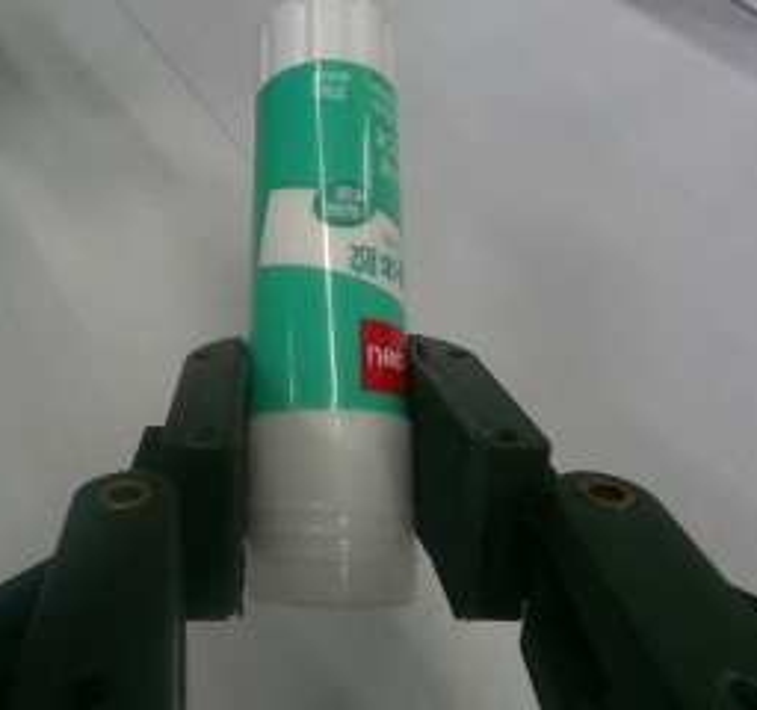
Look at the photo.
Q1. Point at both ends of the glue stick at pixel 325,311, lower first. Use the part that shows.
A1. 319,605 and 332,0

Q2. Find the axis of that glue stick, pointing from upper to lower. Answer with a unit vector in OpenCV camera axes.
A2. x=-0.01, y=0.98, z=-0.18

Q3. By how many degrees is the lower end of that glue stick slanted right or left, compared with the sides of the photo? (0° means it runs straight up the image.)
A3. 1 degree left.

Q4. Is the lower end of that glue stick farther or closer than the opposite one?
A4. Closer.

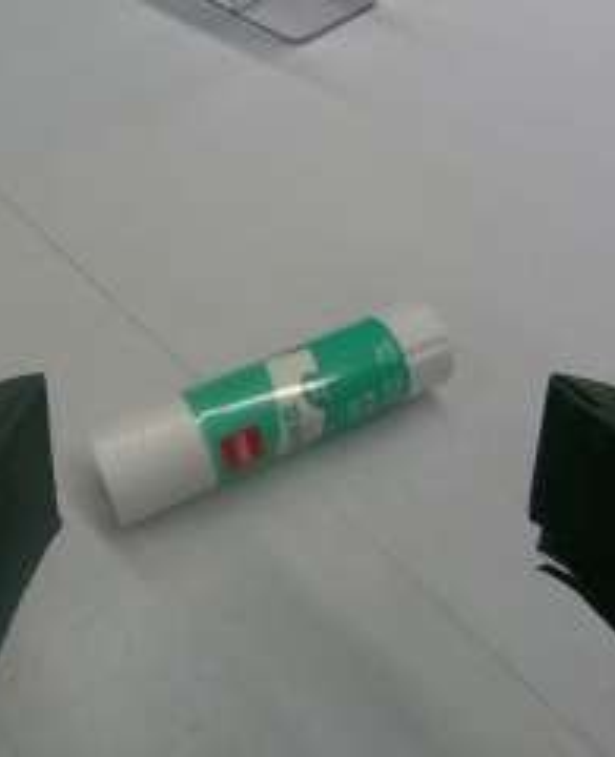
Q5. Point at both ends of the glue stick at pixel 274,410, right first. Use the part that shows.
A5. 446,334 and 106,485

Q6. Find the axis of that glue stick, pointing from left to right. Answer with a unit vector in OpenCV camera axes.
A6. x=0.87, y=-0.39, z=0.30

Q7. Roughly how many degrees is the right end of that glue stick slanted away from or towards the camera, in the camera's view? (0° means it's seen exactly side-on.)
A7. 15 degrees away.

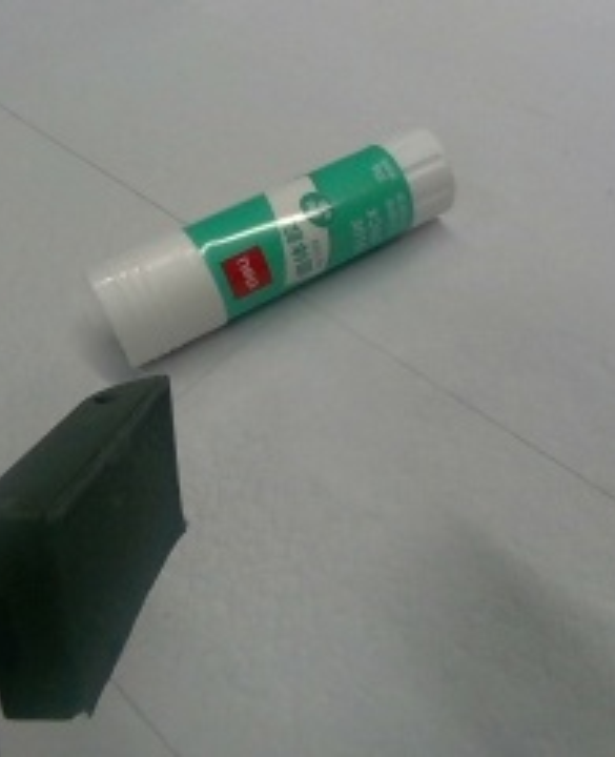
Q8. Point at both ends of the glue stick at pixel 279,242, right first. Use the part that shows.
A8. 446,163 and 109,324

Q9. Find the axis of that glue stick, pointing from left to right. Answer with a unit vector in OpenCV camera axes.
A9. x=0.86, y=-0.47, z=0.20

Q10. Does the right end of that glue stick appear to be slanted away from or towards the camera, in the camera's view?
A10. Away.

